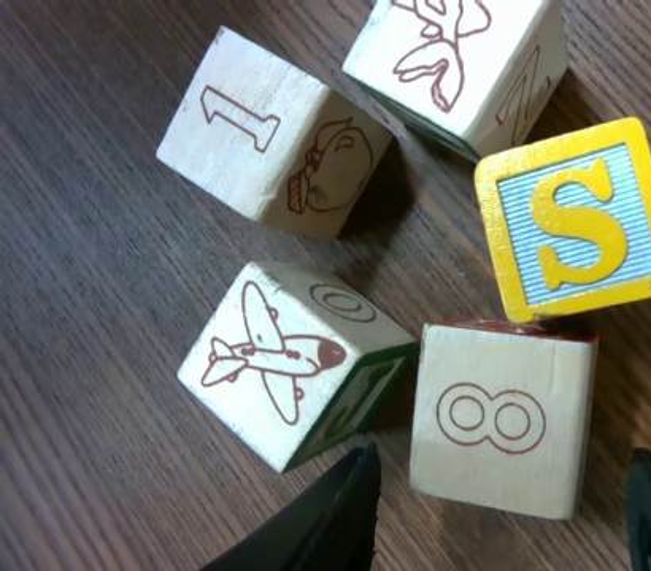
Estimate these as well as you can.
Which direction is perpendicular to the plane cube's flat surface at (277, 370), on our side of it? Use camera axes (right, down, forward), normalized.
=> (-0.51, -0.02, -0.86)
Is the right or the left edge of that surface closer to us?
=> right
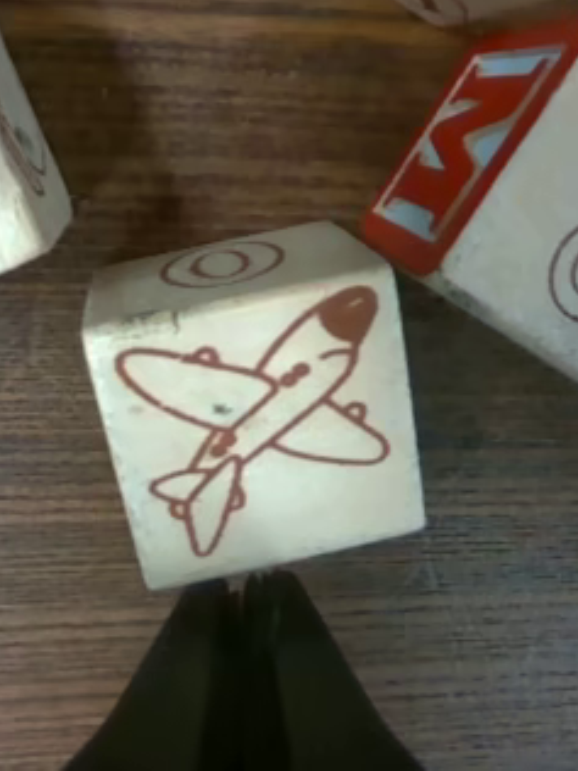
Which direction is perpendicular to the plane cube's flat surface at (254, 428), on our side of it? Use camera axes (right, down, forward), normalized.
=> (0.16, 0.33, -0.93)
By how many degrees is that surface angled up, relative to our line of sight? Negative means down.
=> -22
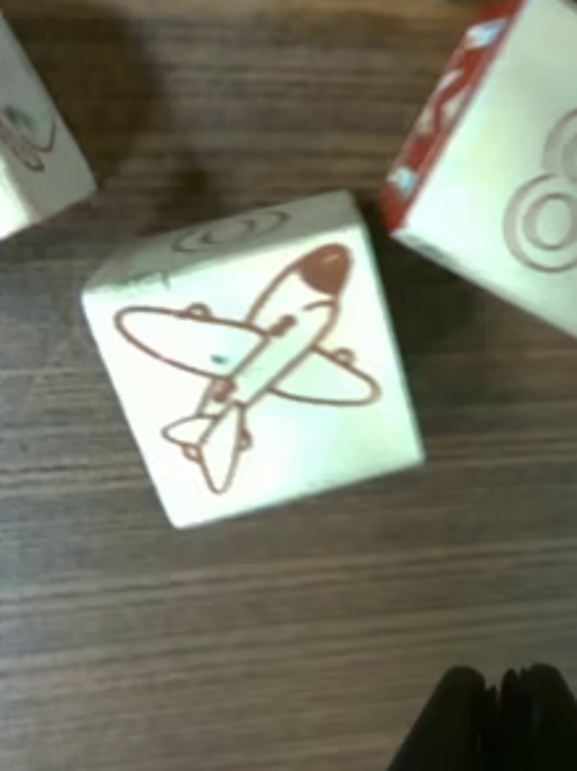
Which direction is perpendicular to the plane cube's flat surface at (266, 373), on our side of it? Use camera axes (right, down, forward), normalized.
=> (-0.02, 0.32, -0.95)
